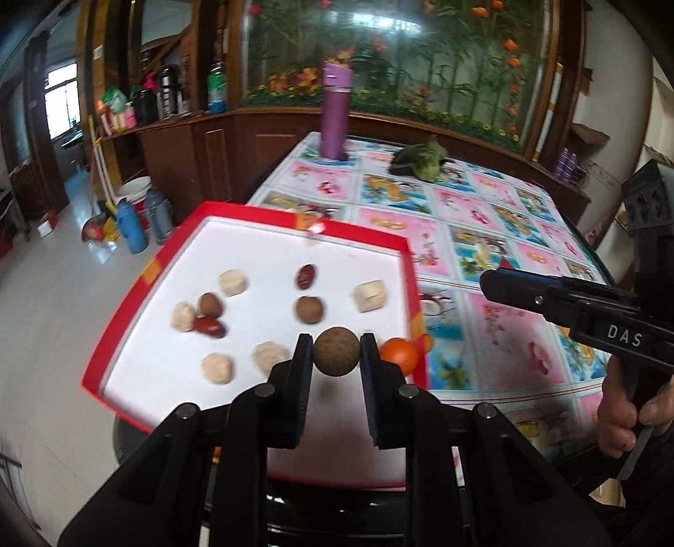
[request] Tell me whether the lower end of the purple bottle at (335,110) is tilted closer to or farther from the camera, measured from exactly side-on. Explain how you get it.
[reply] Ends: lower (333,159); upper (337,63)
Axis, upper to lower (right, down, forward): [-0.05, 0.70, 0.72]
Result: farther
